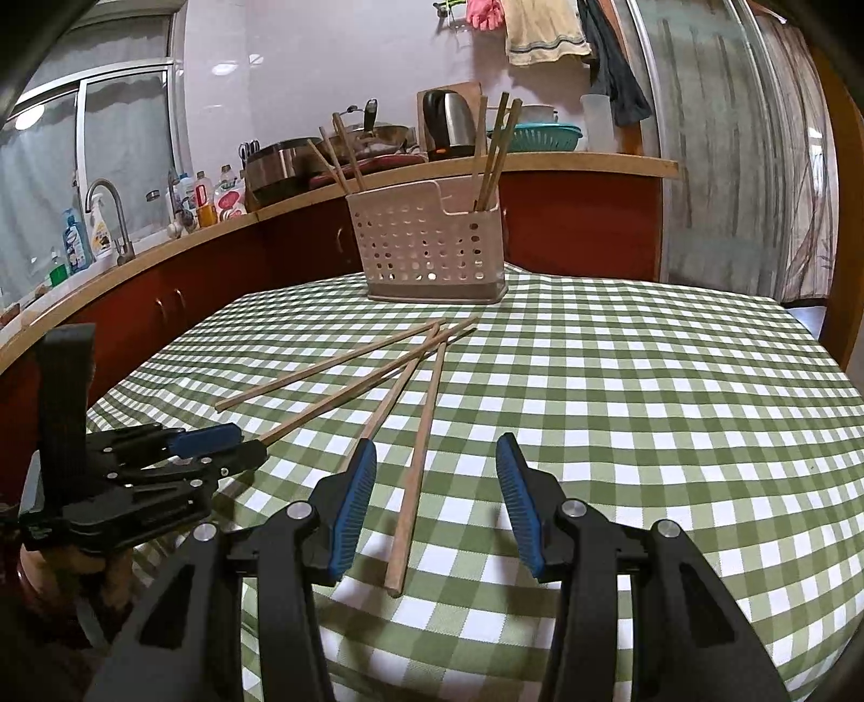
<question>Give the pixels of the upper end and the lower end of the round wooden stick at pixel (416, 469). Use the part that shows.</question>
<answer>(442, 341) and (390, 596)</answer>
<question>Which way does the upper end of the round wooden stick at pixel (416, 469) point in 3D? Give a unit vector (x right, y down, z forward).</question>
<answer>(0.12, -0.48, 0.87)</answer>
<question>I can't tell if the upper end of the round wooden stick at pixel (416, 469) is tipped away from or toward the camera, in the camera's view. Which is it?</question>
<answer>Away from the camera.</answer>
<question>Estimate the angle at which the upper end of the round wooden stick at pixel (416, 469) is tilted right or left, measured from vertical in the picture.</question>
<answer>12 degrees right.</answer>
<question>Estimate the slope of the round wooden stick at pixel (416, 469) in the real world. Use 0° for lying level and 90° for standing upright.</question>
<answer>1 degree.</answer>
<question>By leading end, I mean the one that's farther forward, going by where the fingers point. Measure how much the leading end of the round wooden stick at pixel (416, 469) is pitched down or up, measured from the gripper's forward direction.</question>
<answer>17 degrees up.</answer>
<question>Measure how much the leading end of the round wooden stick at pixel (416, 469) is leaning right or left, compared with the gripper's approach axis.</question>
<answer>7 degrees right.</answer>
